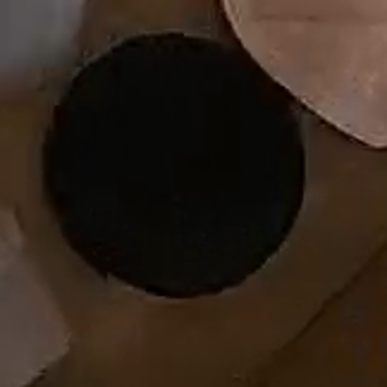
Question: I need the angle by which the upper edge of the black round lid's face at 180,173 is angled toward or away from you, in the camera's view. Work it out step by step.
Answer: Normal (right, down, forward): [0.01, 0.13, -0.99]
Result: Toward me by 7 degrees.

